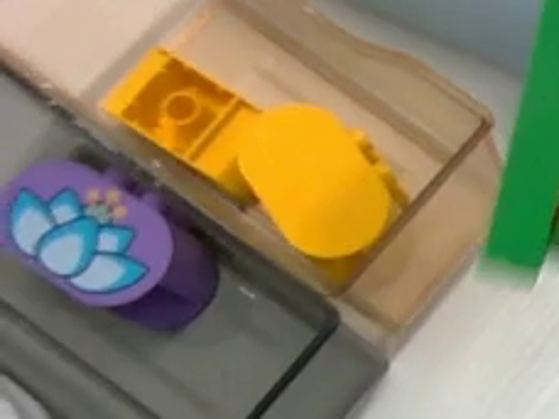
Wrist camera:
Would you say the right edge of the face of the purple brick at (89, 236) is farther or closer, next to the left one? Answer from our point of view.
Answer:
Closer.
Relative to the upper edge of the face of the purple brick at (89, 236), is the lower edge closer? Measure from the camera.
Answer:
Yes.
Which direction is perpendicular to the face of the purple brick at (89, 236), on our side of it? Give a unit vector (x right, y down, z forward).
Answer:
x=-0.38, y=-0.35, z=-0.86
